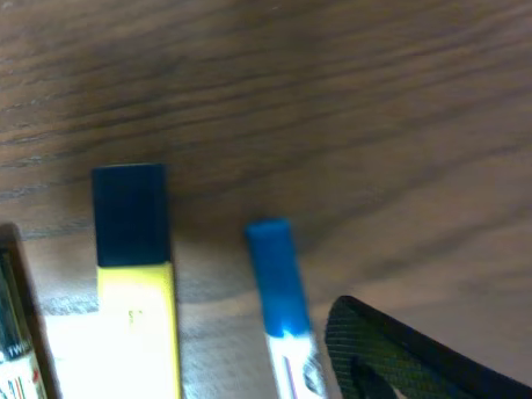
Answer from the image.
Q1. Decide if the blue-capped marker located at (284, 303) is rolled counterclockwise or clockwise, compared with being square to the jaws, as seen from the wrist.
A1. Counterclockwise

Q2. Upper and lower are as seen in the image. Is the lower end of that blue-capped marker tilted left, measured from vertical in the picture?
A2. No

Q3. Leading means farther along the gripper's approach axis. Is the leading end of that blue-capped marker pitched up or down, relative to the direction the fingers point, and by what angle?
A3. Up by 62°

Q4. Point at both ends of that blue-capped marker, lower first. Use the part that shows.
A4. (305, 398) and (265, 220)

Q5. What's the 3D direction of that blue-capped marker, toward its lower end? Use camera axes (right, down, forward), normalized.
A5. x=0.21, y=0.98, z=0.03

